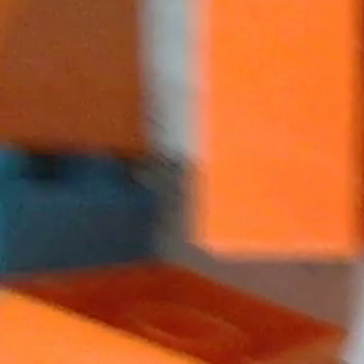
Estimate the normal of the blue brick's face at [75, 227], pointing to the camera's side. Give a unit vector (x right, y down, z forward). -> (0.79, 0.04, -0.61)
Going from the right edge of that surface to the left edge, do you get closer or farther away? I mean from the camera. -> Closer.
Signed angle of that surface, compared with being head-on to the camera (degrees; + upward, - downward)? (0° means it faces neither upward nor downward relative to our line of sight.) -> -5
